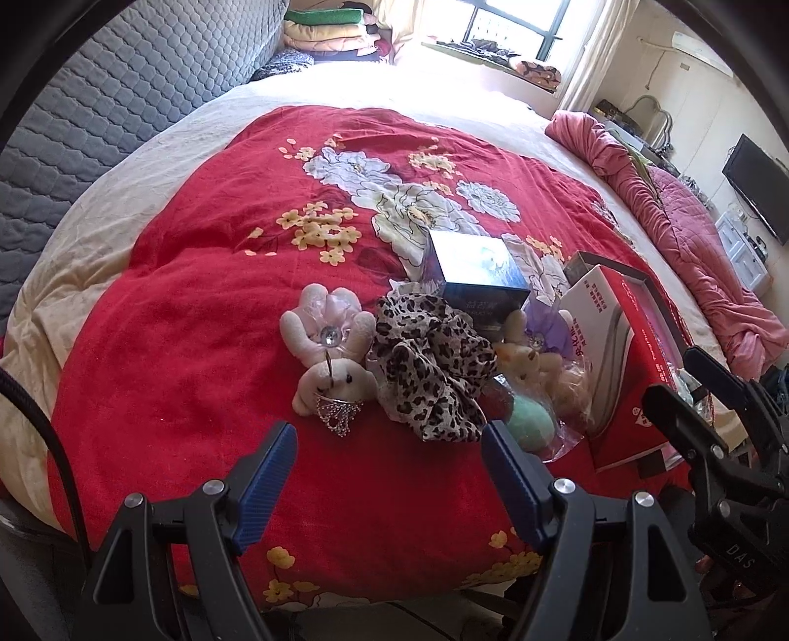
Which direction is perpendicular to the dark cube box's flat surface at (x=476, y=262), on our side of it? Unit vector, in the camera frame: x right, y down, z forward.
(0.12, -0.64, -0.76)
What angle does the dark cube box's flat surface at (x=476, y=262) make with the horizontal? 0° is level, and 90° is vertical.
7 degrees
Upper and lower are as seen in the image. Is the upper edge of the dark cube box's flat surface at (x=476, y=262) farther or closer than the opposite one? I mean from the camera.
farther
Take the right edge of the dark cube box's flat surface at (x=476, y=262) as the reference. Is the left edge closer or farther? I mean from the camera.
closer
